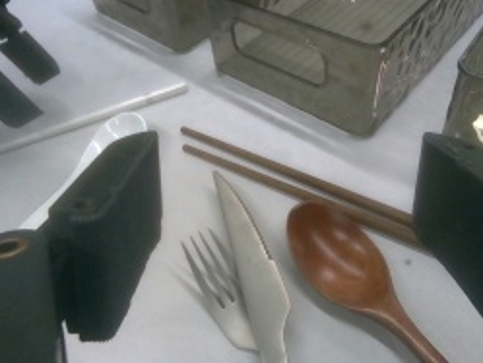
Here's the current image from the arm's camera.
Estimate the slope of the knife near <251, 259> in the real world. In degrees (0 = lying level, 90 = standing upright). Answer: 2 degrees
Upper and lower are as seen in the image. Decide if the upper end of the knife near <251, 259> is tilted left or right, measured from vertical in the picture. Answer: Left
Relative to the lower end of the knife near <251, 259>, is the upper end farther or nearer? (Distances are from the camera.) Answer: Farther
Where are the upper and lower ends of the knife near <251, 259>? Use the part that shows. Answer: <222, 169> and <285, 361>
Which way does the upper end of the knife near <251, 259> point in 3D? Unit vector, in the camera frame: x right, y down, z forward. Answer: (-0.27, -0.75, 0.60)
